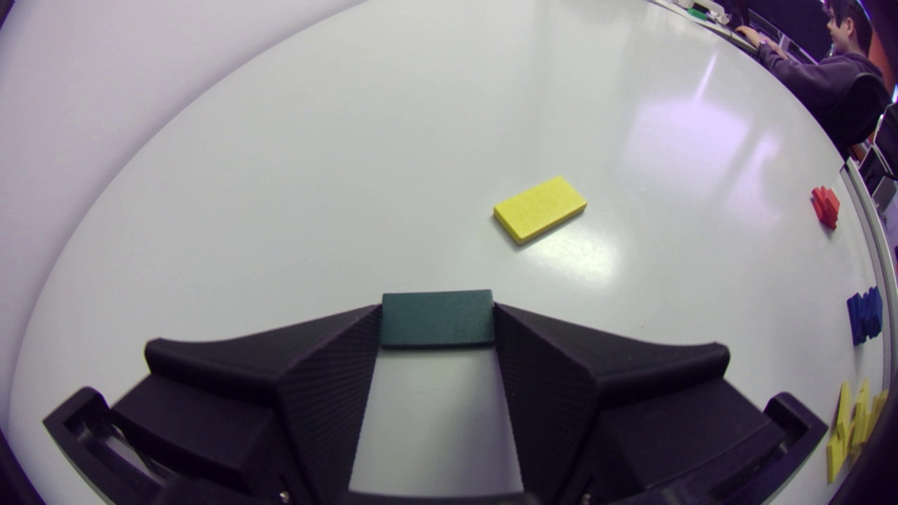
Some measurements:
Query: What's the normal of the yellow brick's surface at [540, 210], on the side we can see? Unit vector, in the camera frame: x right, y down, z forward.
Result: [-0.02, -0.50, -0.86]
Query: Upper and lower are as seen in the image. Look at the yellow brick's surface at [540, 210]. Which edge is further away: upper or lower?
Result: upper
